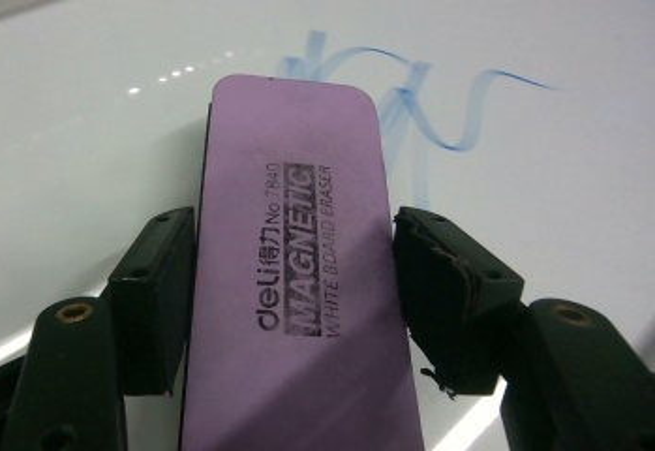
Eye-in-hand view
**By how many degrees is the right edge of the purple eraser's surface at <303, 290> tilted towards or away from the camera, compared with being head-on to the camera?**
Away by 10 degrees.

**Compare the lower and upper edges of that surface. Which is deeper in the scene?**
Upper.

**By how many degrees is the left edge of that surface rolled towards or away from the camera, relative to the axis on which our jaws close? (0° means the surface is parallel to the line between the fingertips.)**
Towards by 4 degrees.

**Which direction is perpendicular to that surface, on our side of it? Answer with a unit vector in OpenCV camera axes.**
x=0.22, y=-0.42, z=-0.88

